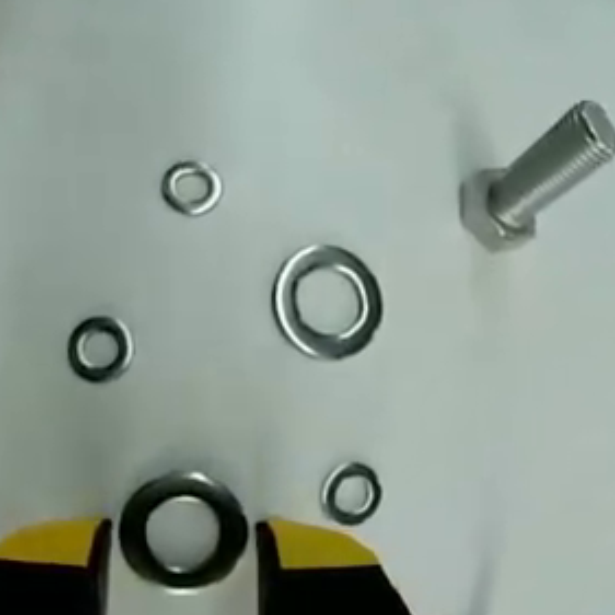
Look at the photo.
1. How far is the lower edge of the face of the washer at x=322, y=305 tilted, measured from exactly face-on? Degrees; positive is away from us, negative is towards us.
-16
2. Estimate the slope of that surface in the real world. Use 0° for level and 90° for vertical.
1 deg
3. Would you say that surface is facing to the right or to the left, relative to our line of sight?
to the right
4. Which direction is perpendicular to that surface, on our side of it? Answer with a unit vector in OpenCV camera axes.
[0.26, -0.27, -0.93]
